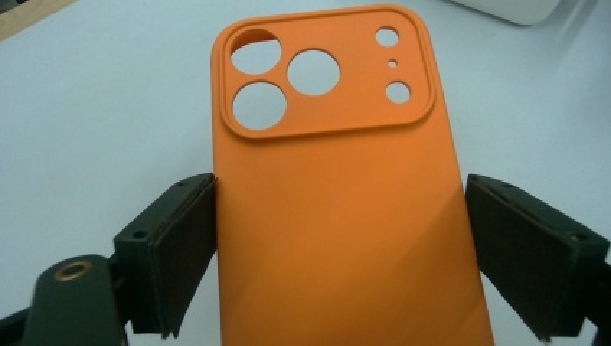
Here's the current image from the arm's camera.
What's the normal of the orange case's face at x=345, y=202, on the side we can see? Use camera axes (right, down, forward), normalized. (-0.02, -0.17, -0.98)
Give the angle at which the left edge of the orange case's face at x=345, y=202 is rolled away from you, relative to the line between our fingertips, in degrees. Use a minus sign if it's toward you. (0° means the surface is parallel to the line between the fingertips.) 1
